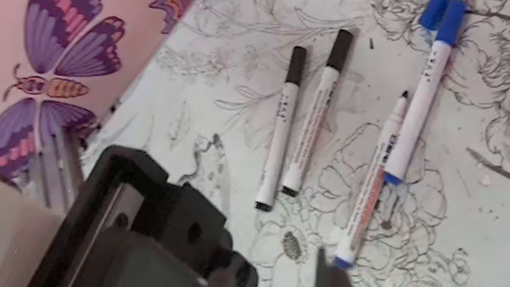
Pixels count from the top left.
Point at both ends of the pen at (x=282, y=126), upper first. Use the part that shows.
(x=300, y=46) and (x=263, y=211)
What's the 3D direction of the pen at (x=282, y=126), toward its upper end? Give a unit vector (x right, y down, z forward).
(0.25, -0.95, 0.19)
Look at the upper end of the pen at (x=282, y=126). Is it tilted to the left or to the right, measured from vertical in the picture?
To the right.
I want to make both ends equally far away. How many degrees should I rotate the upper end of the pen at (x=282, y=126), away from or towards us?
Turn it towards us by 13°.
